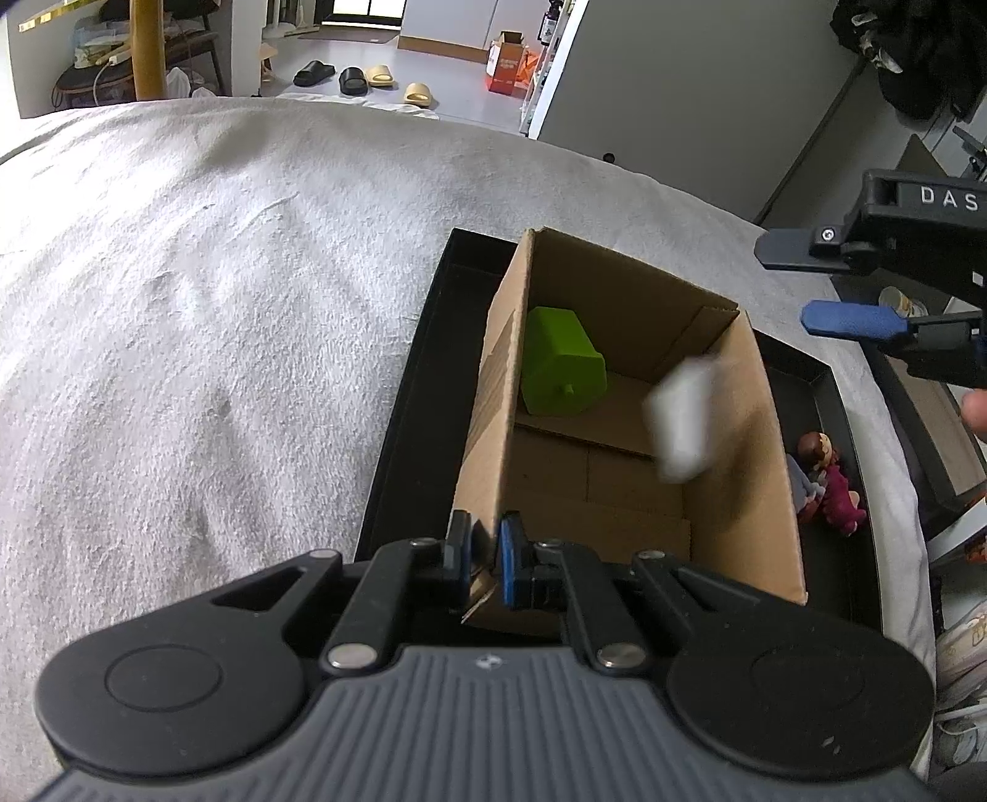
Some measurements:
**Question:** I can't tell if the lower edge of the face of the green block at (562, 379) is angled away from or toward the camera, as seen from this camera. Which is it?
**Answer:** away

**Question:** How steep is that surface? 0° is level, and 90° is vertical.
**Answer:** 77°

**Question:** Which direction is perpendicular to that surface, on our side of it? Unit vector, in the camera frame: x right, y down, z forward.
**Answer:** (0.05, 0.67, -0.74)

